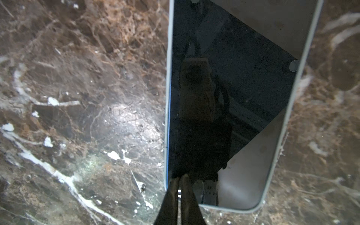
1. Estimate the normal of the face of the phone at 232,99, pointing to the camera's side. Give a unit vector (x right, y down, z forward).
(-0.09, 0.27, -0.96)
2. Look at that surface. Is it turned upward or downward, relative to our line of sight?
Down.
